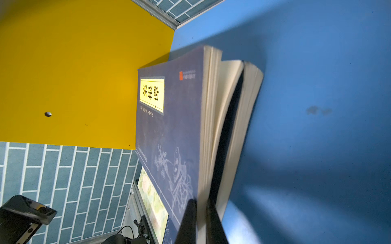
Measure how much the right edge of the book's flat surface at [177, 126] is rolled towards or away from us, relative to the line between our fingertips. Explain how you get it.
Normal (right, down, forward): [-0.84, 0.01, -0.55]
Line between the fingertips: [1.00, 0.00, -0.01]
Result: 56° towards
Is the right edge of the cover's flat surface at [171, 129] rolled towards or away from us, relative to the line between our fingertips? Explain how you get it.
Normal (right, down, forward): [-0.84, 0.01, -0.55]
Line between the fingertips: [1.00, 0.00, -0.01]
Result: Towards
